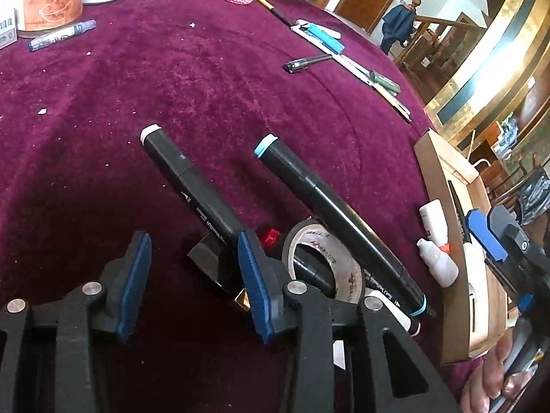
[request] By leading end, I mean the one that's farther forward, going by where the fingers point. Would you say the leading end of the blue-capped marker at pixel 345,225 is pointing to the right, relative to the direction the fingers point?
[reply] No
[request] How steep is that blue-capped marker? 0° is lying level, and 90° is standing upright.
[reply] 2°
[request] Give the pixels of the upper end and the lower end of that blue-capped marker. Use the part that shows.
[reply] 260,141 and 420,314
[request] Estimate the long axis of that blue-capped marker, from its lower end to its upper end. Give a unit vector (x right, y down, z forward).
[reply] (-0.72, -0.70, -0.05)
